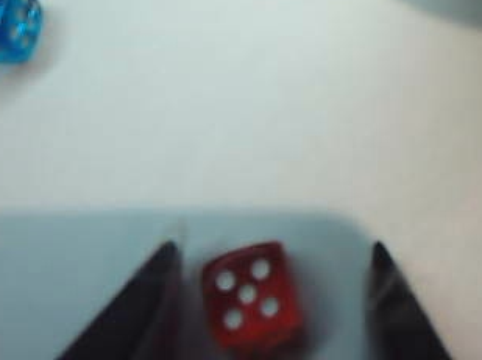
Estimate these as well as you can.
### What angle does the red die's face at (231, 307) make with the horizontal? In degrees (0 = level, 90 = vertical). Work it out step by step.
Normal (right, down, forward): (-0.07, -0.08, -0.99)
Up: (-0.14, -0.18, -0.97)
Result: 7°.

